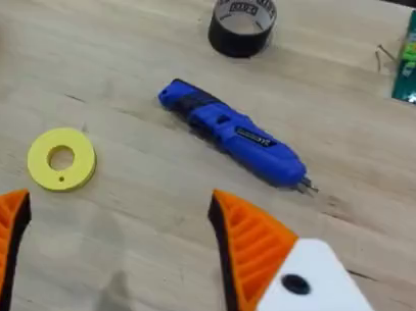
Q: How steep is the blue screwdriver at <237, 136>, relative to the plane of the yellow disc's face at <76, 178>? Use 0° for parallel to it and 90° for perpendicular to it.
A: 2°.
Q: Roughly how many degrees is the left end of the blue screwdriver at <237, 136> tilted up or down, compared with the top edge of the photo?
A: Up by 35°.
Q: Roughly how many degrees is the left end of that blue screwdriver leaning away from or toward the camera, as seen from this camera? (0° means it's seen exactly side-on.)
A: Away by 9°.
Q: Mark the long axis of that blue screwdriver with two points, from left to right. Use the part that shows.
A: <165, 85> and <315, 192>
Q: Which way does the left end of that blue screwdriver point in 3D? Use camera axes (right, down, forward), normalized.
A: x=-0.77, y=-0.61, z=0.18
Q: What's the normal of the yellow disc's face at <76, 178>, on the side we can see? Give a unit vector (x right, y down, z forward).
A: x=0.16, y=-0.40, z=-0.90
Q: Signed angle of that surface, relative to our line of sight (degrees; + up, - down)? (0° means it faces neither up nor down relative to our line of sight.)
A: 20
